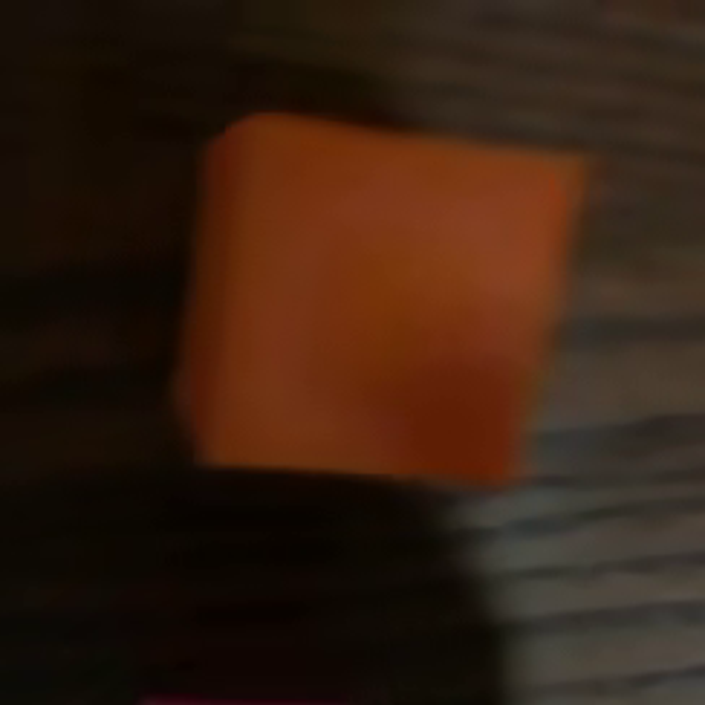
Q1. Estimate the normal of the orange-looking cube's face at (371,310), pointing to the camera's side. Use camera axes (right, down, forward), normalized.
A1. (0.23, 0.15, -0.96)

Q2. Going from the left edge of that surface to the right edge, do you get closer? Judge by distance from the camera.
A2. no

